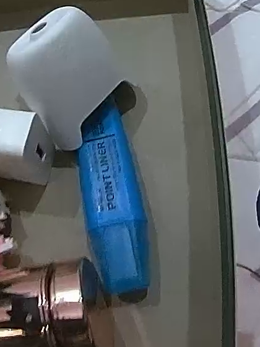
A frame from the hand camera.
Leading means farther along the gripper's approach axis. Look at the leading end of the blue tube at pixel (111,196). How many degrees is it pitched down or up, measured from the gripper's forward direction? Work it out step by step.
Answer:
Ends: upper (96,98); lower (127,293)
Axis, lower to upper (right, down, forward): (-0.17, -0.90, 0.41)
Fingers: (-0.08, -0.50, 0.86)
Result: up by 35 degrees
